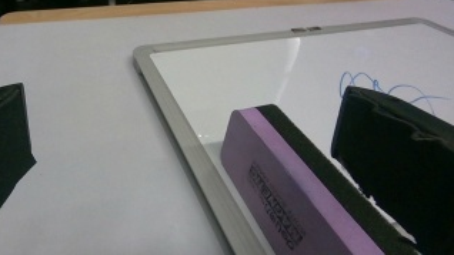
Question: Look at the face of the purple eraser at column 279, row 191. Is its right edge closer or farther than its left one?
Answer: Closer.

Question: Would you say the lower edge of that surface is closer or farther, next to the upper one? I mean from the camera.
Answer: Farther.

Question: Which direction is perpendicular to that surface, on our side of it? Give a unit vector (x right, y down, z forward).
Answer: x=-0.87, y=0.14, z=-0.47

